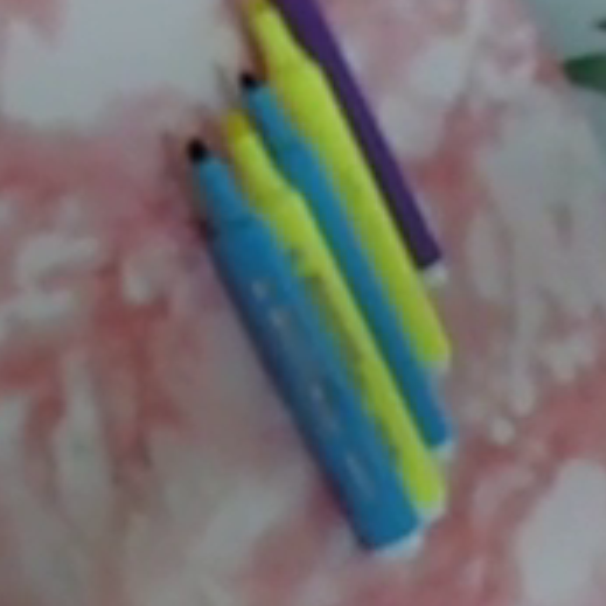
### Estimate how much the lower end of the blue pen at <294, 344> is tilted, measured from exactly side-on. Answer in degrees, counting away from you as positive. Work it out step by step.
Ends: lower <398, 544>; upper <188, 145>
Axis, upper to lower (right, down, forward): [0.46, 0.88, 0.12]
Result: 8

